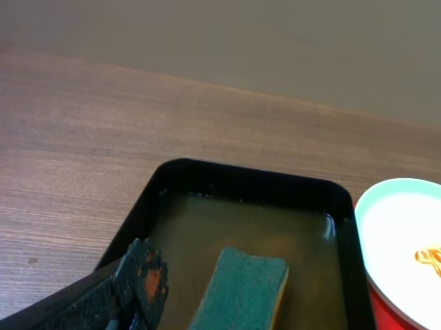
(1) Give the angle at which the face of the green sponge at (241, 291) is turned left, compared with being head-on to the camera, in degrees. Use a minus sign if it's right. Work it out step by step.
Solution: Normal (right, down, forward): x=0.01, y=-0.81, z=-0.59
Result: -1
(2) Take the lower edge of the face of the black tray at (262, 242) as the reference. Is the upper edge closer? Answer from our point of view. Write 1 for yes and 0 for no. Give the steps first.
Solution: Normal (right, down, forward): x=0.07, y=-0.80, z=-0.59
Result: 0
